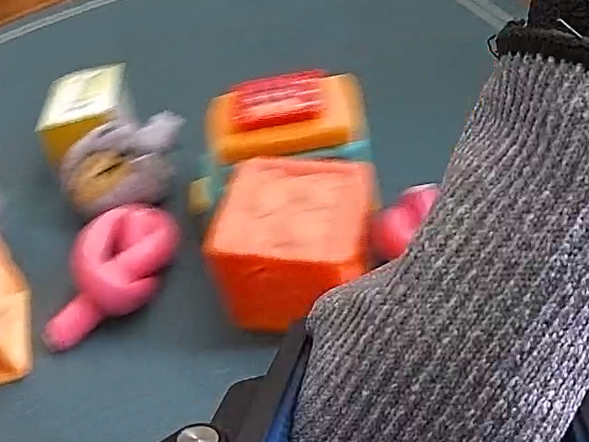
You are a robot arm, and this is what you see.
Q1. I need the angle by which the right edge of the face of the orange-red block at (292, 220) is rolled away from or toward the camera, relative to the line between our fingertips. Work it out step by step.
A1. Normal (right, down, forward): [-0.13, -0.64, -0.76]
Line between the fingertips: [0.98, 0.01, -0.22]
Result: away from the camera by 2 degrees

